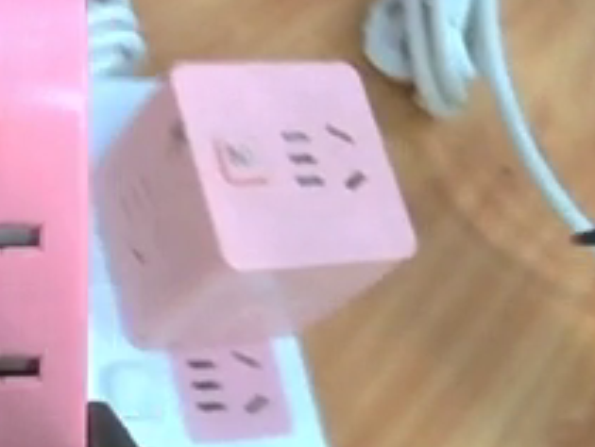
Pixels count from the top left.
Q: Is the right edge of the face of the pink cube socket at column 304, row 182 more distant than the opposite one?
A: yep
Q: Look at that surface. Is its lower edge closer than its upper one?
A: yep
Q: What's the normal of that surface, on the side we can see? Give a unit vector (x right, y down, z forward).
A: [0.51, -0.42, -0.75]
